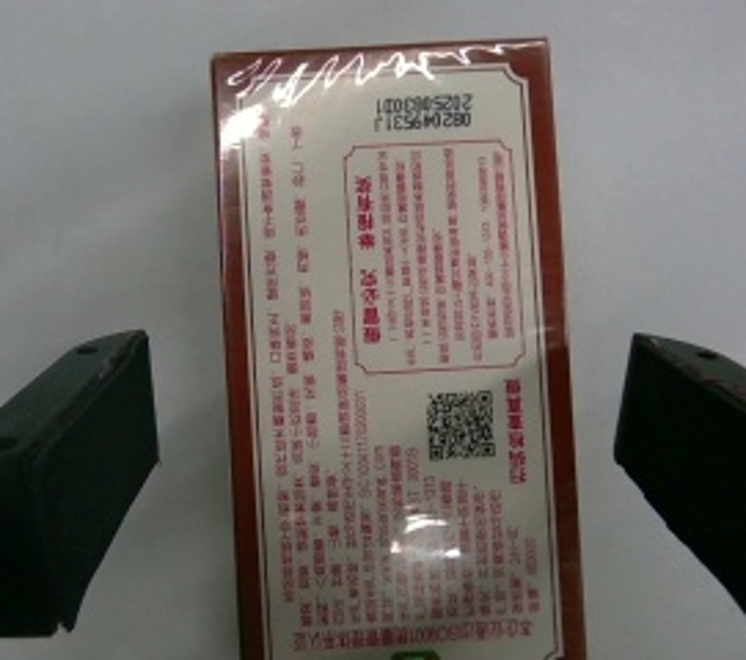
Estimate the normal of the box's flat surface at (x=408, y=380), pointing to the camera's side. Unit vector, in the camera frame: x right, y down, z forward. x=0.07, y=0.00, z=-1.00
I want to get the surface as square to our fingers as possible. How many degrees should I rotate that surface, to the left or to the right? 0°
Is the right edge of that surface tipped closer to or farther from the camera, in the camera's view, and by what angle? 8° farther
